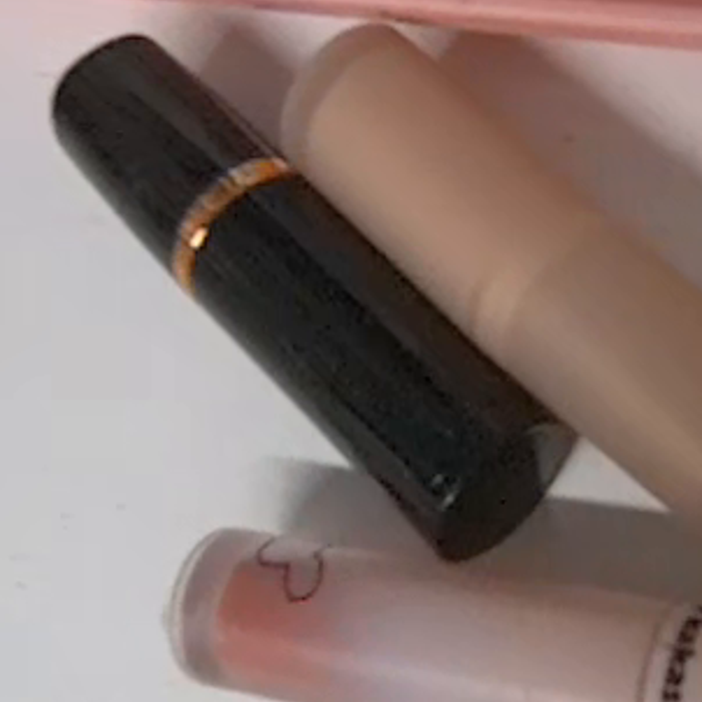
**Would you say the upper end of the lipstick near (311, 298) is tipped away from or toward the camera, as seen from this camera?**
away

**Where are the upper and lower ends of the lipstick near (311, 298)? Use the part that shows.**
(83, 55) and (522, 522)

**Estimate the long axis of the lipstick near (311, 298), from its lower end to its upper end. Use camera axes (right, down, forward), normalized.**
[-0.61, -0.62, 0.50]

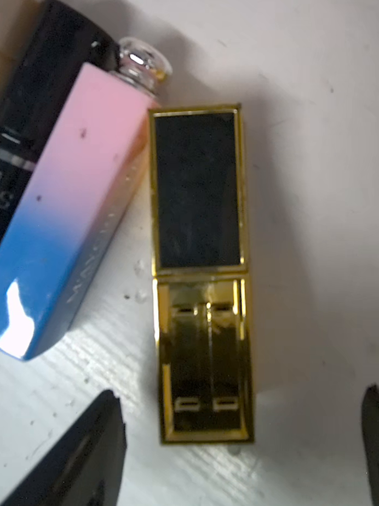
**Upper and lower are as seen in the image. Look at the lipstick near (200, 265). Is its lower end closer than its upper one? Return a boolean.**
false

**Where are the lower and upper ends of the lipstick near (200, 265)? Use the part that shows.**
(209, 448) and (192, 106)

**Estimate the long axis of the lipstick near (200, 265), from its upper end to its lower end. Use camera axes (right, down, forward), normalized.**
[0.06, 0.99, 0.16]

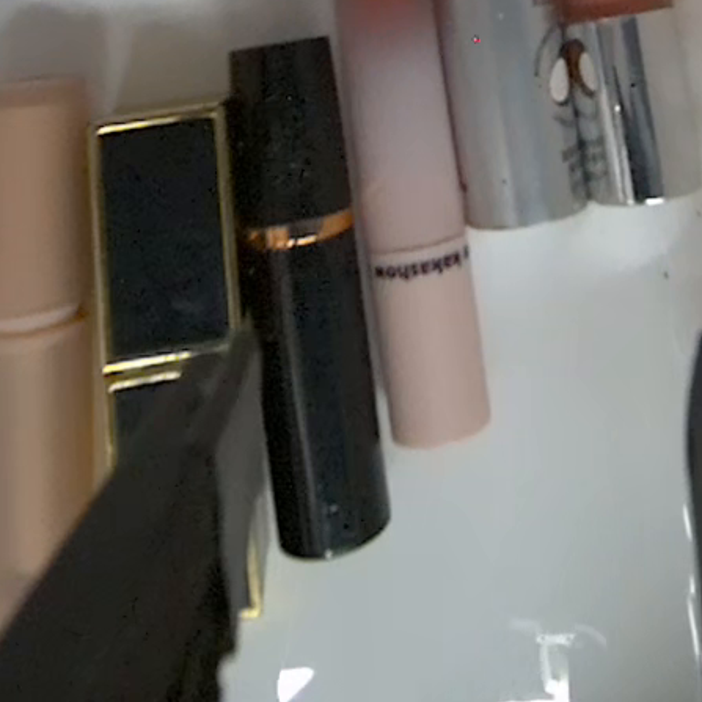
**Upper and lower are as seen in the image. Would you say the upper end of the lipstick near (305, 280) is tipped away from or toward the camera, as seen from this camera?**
toward

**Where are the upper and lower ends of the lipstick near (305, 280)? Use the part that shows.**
(280, 43) and (334, 556)

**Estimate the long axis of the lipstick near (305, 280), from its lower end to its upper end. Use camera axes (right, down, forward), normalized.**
[-0.15, -0.96, -0.23]

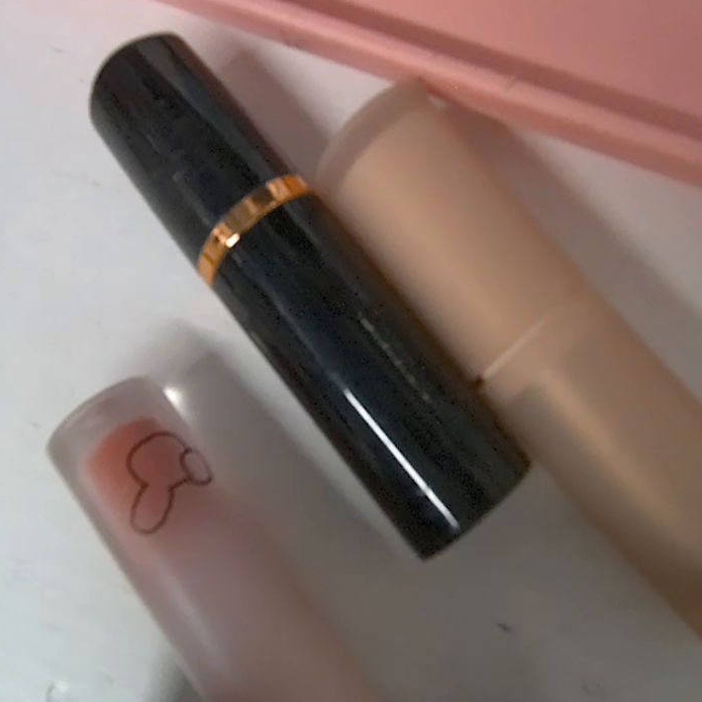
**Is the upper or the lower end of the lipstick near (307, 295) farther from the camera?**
upper

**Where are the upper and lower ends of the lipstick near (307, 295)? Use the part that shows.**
(116, 51) and (481, 518)

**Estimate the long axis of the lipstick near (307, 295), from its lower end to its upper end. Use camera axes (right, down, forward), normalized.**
[-0.63, -0.76, 0.15]

